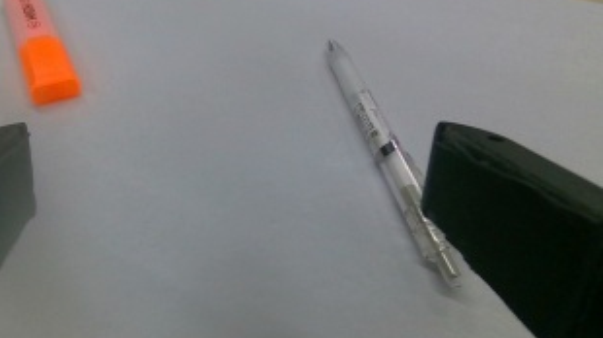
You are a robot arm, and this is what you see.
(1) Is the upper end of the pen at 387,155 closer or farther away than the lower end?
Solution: Farther away.
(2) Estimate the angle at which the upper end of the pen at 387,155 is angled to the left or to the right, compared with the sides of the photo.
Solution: Left by 27°.
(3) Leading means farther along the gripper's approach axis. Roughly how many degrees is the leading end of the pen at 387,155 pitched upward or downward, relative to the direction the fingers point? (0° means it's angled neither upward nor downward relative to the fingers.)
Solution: Up by 24°.
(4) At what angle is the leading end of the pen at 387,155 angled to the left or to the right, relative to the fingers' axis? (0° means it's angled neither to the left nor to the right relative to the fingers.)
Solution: Left by 2°.
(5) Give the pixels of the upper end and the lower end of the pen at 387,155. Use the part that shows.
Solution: 329,41 and 453,287
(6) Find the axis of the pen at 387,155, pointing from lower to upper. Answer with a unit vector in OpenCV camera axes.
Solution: [-0.21, -0.77, 0.61]
